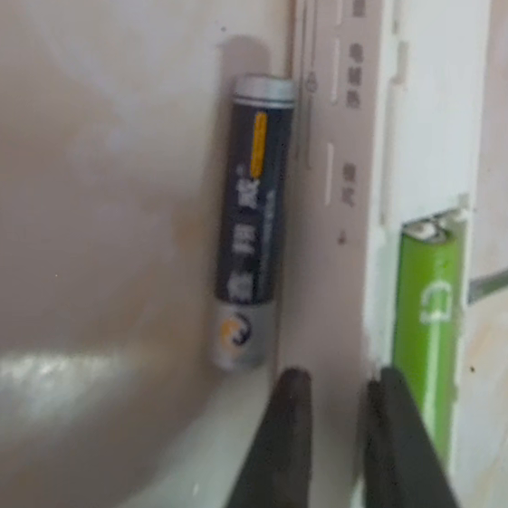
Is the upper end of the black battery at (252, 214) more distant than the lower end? nope
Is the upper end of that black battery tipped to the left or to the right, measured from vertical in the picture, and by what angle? 5 degrees right
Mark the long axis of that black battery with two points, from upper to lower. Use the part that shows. (264, 74) and (238, 369)
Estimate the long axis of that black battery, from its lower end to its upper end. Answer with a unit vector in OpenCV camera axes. (0.07, -0.91, -0.41)
